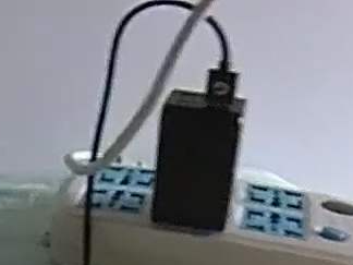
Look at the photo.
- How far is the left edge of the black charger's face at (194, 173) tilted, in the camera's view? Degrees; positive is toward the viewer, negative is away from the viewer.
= -4
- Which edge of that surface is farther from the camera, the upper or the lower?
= The lower edge
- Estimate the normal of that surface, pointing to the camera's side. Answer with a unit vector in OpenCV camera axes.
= (-0.07, 0.32, -0.94)
